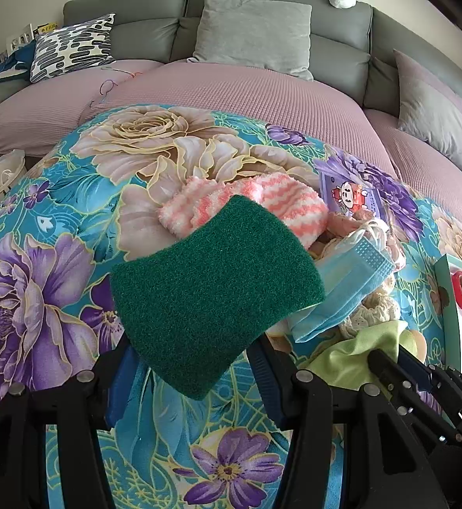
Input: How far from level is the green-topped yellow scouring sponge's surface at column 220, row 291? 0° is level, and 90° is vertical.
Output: 8°
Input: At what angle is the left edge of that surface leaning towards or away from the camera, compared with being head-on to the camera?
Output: towards the camera by 7°
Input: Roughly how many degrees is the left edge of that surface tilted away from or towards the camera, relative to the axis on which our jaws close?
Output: 0°
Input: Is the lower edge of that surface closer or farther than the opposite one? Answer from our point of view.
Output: closer
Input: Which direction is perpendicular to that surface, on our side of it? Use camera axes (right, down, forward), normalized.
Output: x=0.16, y=-0.39, z=-0.91
